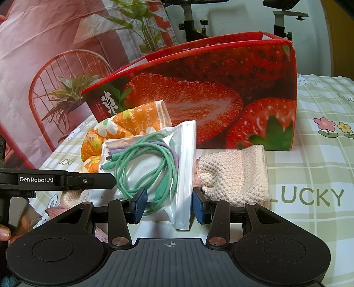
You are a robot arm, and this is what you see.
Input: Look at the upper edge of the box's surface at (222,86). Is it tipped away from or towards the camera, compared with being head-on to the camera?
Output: towards
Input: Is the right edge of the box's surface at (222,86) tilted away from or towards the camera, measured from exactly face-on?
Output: towards
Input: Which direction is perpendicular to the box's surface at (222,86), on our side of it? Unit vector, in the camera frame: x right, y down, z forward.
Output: [-0.37, 0.64, -0.67]
